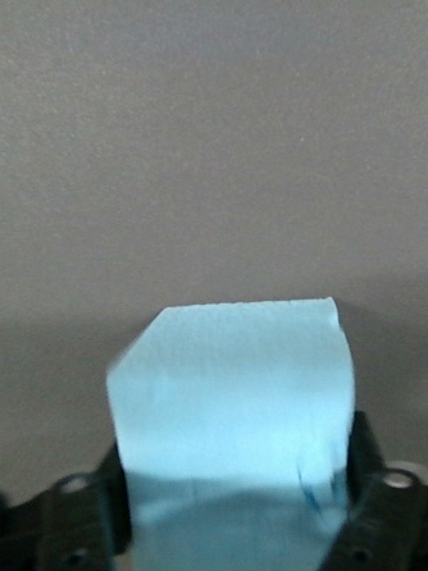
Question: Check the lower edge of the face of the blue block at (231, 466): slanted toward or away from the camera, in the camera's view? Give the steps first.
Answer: Normal (right, down, forward): x=-0.13, y=0.12, z=-0.98
Result: Away

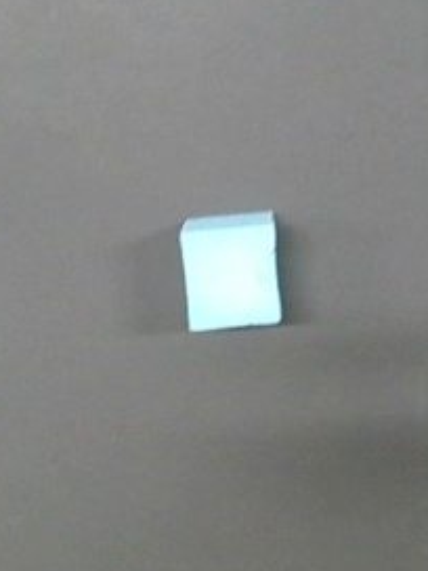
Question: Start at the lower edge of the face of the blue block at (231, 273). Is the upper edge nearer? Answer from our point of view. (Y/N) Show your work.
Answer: Normal (right, down, forward): x=-0.07, y=0.20, z=-0.98
Result: Y

